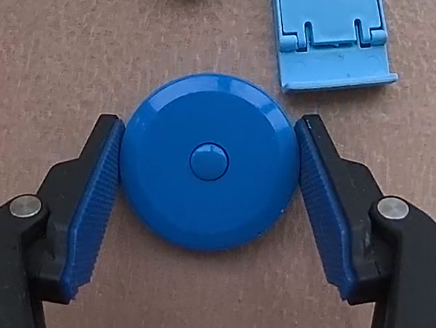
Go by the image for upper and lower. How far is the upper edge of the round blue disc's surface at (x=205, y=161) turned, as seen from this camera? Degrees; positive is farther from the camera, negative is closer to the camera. -4
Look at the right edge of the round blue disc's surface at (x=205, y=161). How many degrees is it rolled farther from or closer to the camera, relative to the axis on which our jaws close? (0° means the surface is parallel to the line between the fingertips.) 0°.
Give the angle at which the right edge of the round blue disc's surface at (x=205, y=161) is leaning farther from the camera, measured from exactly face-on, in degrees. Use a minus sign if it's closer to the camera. 0
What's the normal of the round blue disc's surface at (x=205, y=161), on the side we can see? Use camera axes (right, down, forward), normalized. x=0.03, y=0.07, z=-1.00
